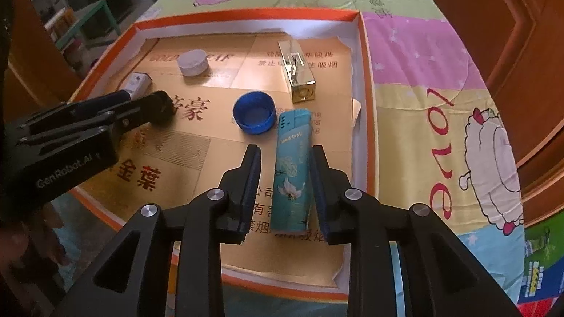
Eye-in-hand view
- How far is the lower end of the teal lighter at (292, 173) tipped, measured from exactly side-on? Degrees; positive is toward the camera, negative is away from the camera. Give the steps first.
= Ends: lower (289, 235); upper (294, 109)
Axis, upper to lower (right, down, forward): (-0.06, 0.94, -0.34)
Result: 18
